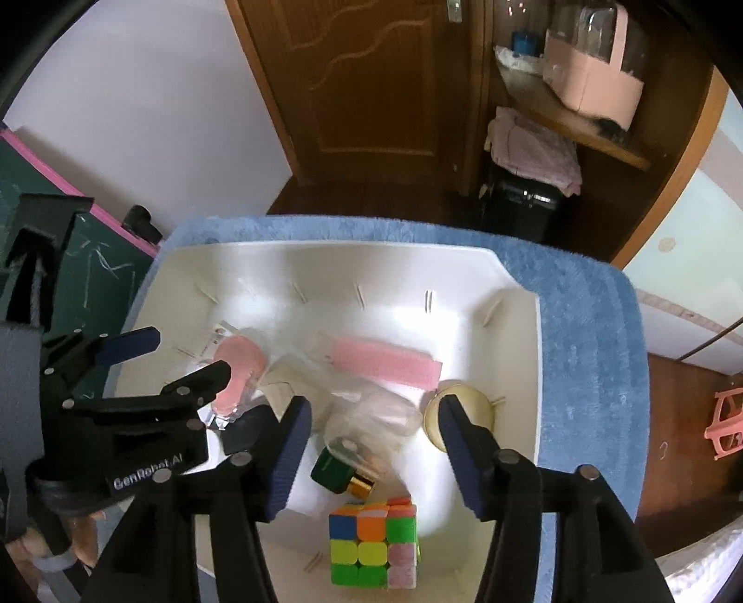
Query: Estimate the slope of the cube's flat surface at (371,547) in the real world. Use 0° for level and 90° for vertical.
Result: 1 deg
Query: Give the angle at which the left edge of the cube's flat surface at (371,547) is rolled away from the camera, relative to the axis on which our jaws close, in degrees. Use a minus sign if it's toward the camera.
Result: 8
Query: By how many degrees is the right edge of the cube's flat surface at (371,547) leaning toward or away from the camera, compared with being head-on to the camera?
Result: Toward by 9 deg
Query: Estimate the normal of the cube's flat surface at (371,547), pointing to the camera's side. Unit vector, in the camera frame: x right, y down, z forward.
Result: [-0.14, -0.48, -0.87]
